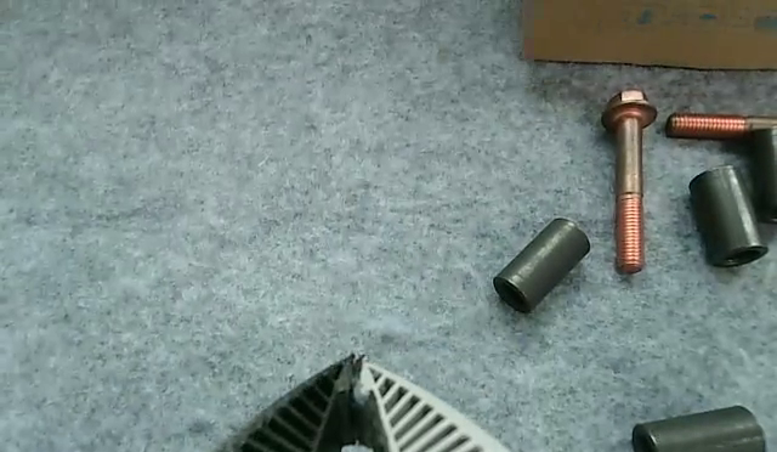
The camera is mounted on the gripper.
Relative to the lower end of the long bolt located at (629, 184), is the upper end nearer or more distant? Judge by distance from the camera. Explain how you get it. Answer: Ends: upper (628, 90); lower (629, 273)
Axis, lower to upper (right, down, forward): [0.13, -0.90, 0.42]
Result: more distant
